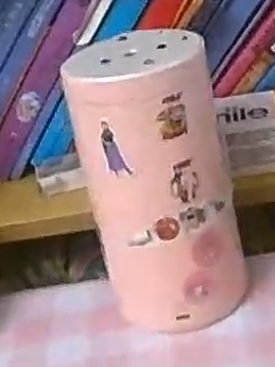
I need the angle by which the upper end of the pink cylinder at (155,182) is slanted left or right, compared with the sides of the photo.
Left by 12 deg
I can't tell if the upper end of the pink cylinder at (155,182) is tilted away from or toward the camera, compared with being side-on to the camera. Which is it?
Toward
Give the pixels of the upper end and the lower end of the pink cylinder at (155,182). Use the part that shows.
(125,33) and (190,330)
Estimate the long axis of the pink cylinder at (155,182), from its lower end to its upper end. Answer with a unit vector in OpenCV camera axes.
(-0.21, -0.89, -0.41)
